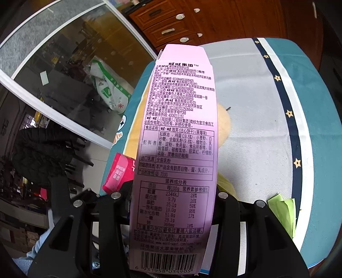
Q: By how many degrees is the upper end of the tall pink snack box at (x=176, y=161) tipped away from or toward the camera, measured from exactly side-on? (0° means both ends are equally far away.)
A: 15° away
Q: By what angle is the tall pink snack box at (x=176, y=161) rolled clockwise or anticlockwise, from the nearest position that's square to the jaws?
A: 6° clockwise
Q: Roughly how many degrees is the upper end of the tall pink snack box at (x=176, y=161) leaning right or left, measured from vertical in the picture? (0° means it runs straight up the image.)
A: 5° right
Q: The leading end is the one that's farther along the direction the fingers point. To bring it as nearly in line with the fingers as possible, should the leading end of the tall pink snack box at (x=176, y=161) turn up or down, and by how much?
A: turn it 59° down
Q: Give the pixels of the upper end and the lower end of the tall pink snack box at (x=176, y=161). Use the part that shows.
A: (x=183, y=44) and (x=163, y=275)
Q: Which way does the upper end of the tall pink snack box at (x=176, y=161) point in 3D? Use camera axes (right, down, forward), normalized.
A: (0.09, -0.96, 0.26)
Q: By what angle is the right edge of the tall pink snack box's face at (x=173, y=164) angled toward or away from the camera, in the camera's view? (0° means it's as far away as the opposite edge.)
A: 1° away
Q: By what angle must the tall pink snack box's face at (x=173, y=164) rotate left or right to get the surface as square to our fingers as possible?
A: turn it 1° right
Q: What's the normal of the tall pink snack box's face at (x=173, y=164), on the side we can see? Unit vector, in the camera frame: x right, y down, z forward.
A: (0.00, -0.26, -0.96)
